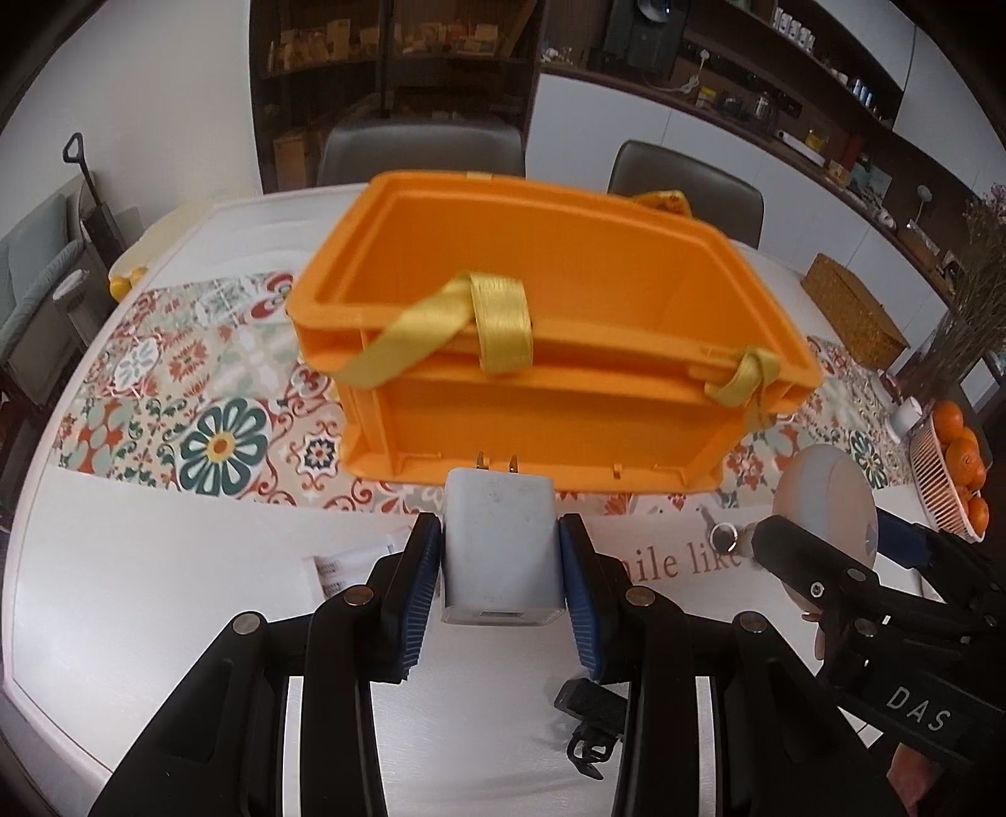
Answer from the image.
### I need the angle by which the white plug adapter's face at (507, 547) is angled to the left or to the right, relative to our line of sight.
8 deg to the right.

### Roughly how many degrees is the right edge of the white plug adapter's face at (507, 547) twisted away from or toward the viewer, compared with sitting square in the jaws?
6 deg away from the viewer.

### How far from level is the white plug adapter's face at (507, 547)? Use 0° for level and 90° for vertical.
13 deg.

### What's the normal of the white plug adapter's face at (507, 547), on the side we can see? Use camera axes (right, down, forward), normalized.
[0.13, -0.41, -0.90]

